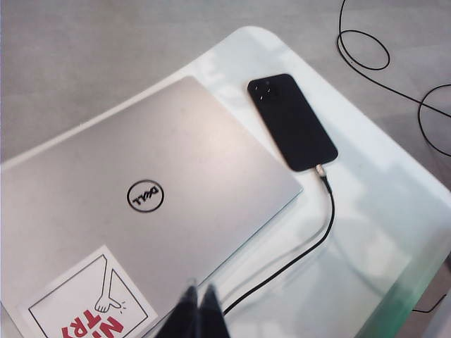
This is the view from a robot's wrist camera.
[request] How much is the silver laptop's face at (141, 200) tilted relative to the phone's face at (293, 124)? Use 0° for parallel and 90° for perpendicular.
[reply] 0 degrees.
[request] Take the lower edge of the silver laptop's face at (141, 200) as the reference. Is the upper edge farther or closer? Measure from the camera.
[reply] Farther.
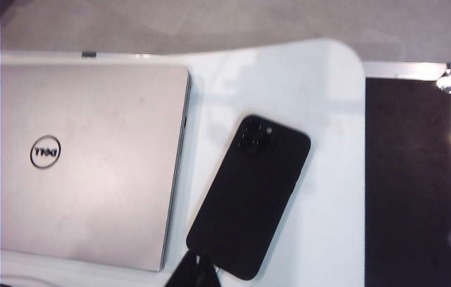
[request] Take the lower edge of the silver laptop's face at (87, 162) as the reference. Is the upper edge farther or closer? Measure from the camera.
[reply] Farther.
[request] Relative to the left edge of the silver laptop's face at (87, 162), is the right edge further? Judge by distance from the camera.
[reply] No.
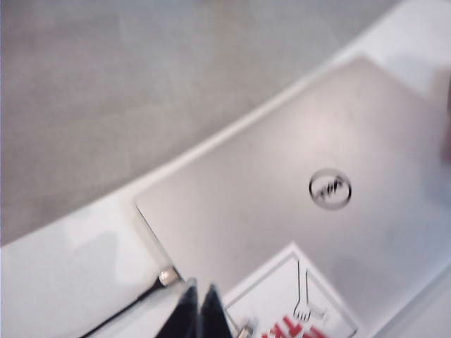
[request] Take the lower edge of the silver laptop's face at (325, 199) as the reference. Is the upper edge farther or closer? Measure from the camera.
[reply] Farther.
